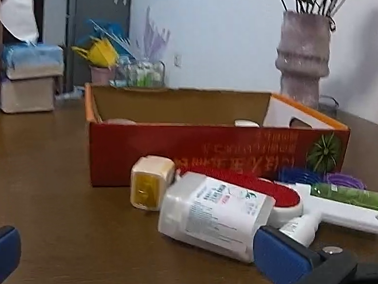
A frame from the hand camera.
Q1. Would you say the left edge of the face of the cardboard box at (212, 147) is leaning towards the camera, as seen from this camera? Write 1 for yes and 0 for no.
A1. 1

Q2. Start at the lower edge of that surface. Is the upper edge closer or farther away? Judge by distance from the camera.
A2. closer

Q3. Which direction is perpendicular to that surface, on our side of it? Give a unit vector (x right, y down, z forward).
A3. x=0.28, y=0.35, z=-0.90

